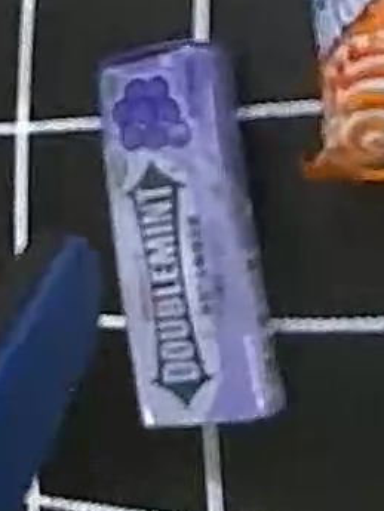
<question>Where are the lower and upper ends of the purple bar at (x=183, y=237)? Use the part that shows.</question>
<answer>(x=224, y=425) and (x=151, y=46)</answer>
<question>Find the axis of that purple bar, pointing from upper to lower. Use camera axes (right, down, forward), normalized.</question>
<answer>(0.18, 0.98, -0.07)</answer>
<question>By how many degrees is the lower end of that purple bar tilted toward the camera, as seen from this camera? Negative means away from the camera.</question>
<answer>5</answer>
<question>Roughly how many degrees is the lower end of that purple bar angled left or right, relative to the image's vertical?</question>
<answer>11° right</answer>
